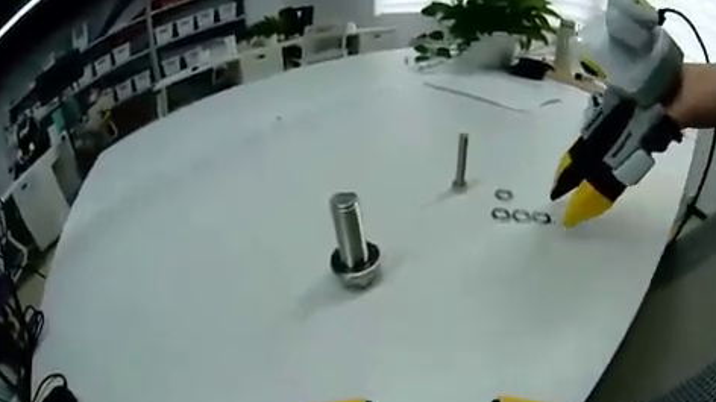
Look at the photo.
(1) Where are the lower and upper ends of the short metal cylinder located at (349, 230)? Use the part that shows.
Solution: (357, 267) and (341, 192)
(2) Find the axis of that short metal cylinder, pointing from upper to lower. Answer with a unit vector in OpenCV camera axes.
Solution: (0.14, 0.85, 0.51)
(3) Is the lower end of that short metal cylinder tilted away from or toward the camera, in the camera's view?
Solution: away from the camera
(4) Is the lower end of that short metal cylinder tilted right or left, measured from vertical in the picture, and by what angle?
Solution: right by 11°
